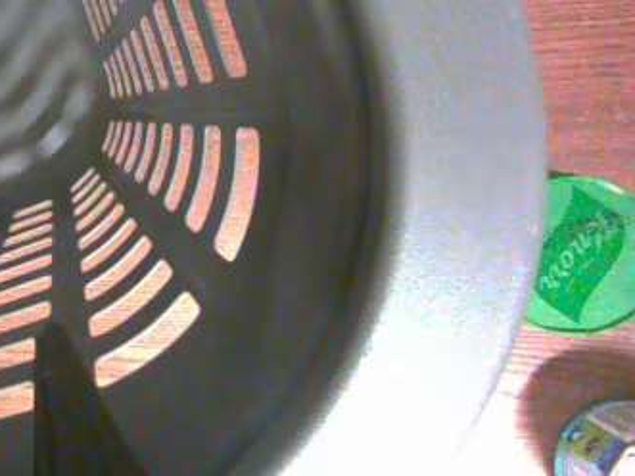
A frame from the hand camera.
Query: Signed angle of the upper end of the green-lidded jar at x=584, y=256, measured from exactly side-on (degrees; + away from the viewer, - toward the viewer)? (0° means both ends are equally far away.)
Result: -7
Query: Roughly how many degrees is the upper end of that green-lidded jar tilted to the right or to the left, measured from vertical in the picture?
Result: 10° right.
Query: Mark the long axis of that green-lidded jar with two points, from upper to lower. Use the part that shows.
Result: x=597, y=178 and x=570, y=334
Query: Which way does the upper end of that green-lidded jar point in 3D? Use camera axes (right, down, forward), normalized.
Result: (0.16, -0.97, -0.17)
